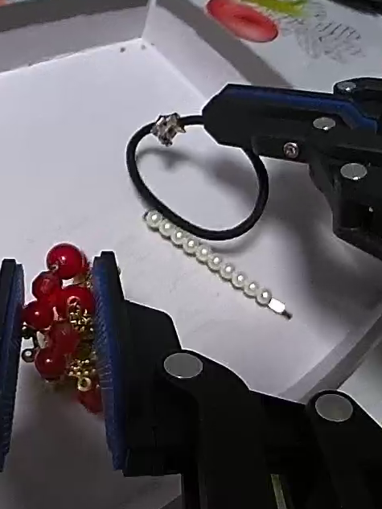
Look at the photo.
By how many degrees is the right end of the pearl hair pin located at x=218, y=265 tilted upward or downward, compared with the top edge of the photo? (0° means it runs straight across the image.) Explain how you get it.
Ends: right x=291, y=316; left x=145, y=213
Result: 35° down.
